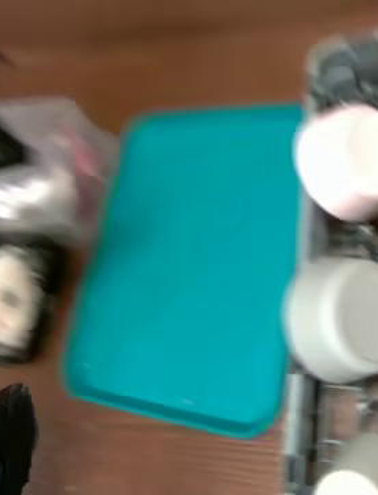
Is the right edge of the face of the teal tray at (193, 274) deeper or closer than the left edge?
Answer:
Closer
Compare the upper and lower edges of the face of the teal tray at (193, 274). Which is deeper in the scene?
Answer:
The upper edge
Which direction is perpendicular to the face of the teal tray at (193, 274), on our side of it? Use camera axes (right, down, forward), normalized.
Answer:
x=-0.49, y=-0.33, z=-0.81
